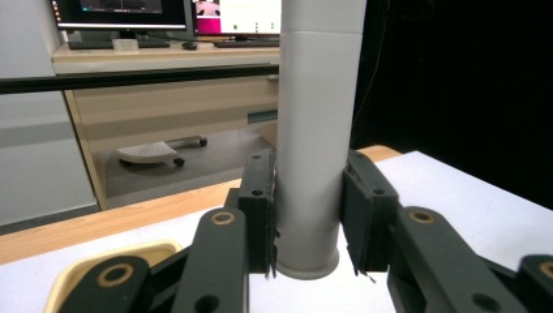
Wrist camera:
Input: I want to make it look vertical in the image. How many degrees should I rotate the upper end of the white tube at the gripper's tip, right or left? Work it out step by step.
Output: Ends: upper (325, 0); lower (303, 278)
Result: turn it 5 deg left
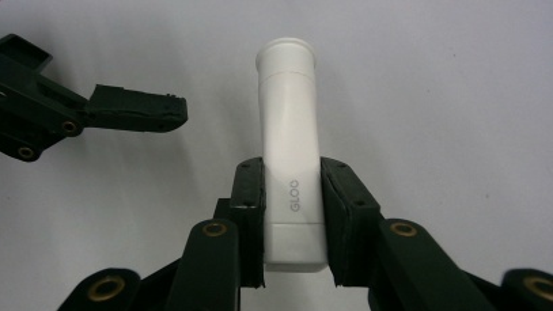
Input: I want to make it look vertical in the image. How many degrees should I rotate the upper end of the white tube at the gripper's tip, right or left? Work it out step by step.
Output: Ends: upper (284, 38); lower (298, 272)
Result: turn it 3 deg right
